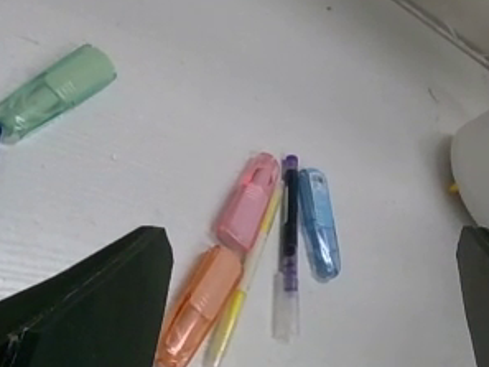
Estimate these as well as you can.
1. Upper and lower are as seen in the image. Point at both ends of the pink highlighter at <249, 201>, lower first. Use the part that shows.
<229, 248> and <269, 154>
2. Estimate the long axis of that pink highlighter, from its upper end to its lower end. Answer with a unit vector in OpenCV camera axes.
(-0.29, 0.65, -0.70)
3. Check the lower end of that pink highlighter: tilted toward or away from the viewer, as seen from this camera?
Toward.
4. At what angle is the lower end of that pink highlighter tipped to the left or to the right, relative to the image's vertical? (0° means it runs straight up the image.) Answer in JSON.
{"direction": "left", "degrees": 23}
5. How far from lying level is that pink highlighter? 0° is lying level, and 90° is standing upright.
2 degrees.
